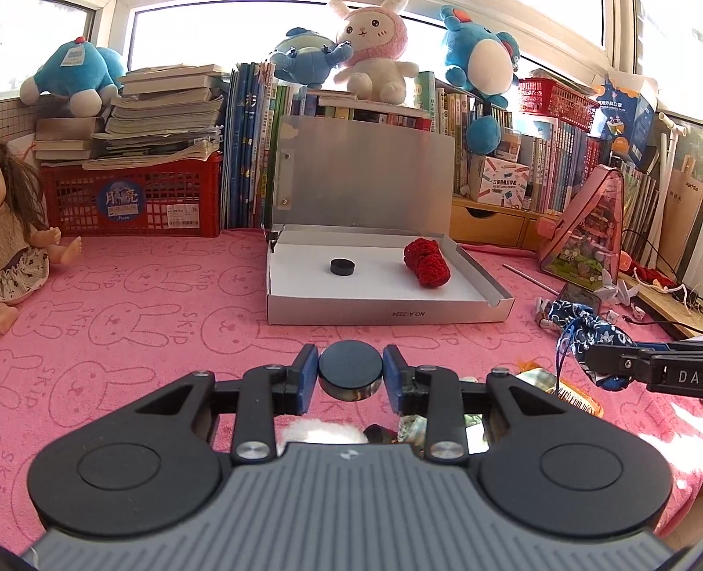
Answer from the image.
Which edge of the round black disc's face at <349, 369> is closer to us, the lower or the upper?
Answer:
Lower.
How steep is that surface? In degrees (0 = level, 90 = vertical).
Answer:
11°.
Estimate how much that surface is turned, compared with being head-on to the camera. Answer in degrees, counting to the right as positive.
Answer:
-1
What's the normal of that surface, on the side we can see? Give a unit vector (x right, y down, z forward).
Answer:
x=0.00, y=-0.80, z=-0.61
